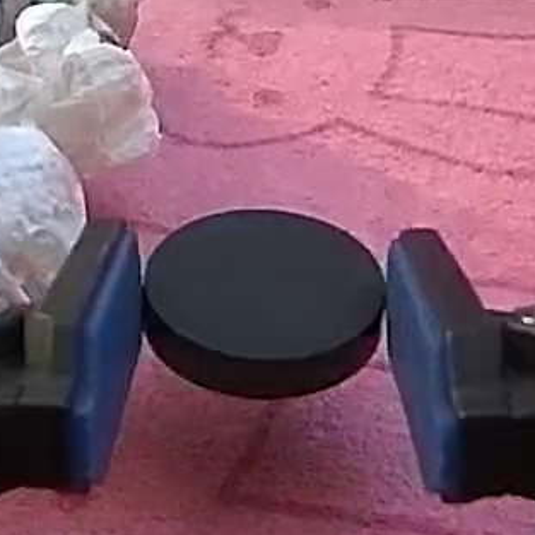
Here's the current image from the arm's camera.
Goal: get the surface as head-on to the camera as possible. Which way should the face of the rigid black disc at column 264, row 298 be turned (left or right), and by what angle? Turn it left by 1 degree
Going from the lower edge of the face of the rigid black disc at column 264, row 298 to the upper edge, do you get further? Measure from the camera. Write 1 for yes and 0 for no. 1
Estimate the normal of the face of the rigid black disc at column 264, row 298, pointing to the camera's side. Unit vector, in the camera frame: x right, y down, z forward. x=0.02, y=-0.73, z=-0.69
